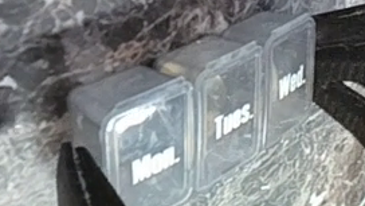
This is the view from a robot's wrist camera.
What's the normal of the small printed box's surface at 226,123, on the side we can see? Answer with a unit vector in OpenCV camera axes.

[0.68, 0.31, -0.67]

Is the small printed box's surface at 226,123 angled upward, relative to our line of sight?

no

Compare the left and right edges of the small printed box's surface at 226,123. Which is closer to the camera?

left

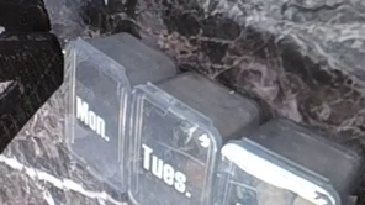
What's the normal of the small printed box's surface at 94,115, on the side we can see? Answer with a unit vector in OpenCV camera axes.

[-0.64, 0.29, -0.71]

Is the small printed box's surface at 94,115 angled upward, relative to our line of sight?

no

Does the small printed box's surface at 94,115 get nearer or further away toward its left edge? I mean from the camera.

further away

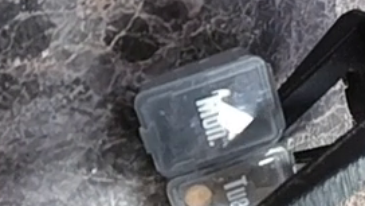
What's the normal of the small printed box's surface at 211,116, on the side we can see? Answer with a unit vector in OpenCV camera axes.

[0.14, 0.26, -0.96]

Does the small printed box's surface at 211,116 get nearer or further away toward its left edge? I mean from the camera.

nearer

